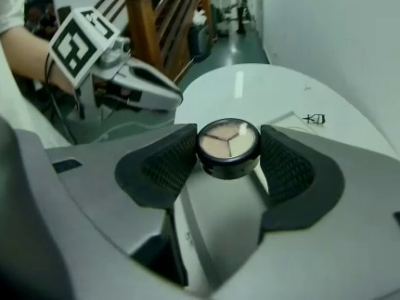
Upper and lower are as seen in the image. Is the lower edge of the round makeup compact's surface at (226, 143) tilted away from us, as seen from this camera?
No.
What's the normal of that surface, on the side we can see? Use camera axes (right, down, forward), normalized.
(-0.07, -0.43, -0.90)
